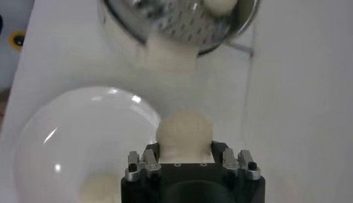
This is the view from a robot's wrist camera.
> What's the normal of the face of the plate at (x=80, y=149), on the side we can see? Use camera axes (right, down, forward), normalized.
(0.41, -0.02, -0.91)
